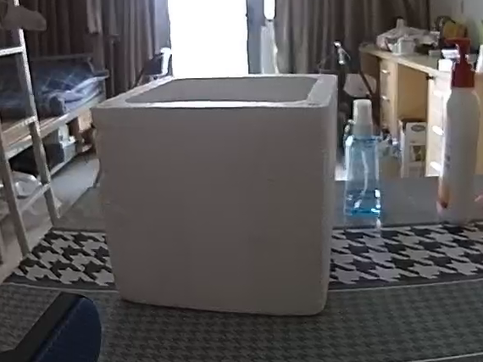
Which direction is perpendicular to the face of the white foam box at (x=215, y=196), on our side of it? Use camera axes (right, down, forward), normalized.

x=-0.20, y=0.32, z=-0.93

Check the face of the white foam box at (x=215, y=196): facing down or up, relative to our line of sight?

Down.

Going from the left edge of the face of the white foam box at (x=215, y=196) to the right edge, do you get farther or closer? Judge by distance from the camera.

Closer.

